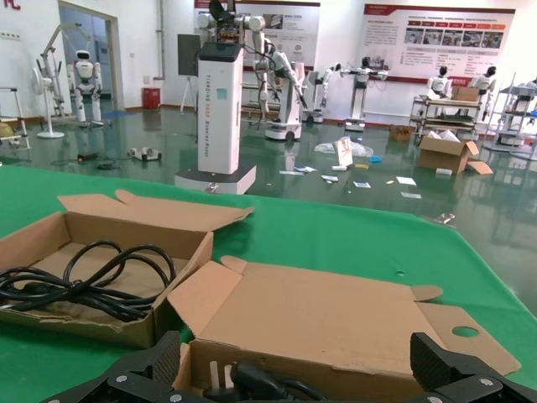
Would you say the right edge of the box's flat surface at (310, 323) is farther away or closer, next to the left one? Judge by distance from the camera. Farther away
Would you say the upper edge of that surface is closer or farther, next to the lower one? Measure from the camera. Farther
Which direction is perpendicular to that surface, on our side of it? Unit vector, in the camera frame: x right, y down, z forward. x=0.11, y=-0.98, z=-0.14
